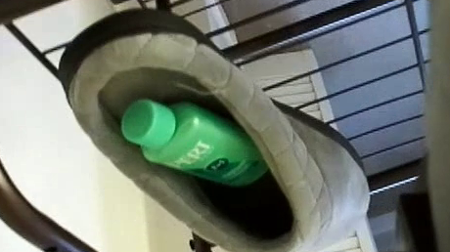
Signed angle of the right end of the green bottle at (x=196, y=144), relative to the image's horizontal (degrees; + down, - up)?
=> 23
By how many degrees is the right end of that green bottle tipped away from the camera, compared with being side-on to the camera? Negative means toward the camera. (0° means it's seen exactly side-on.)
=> 44
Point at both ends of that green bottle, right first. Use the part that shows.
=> (x=265, y=174) and (x=123, y=113)
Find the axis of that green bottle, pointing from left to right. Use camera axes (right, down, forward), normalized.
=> (0.64, 0.31, 0.70)
